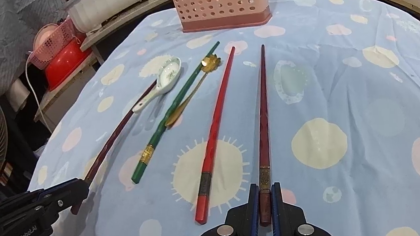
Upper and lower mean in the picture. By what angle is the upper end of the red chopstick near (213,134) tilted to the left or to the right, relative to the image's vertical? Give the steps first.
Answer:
Ends: upper (234,47); lower (199,223)
Result: right by 11°
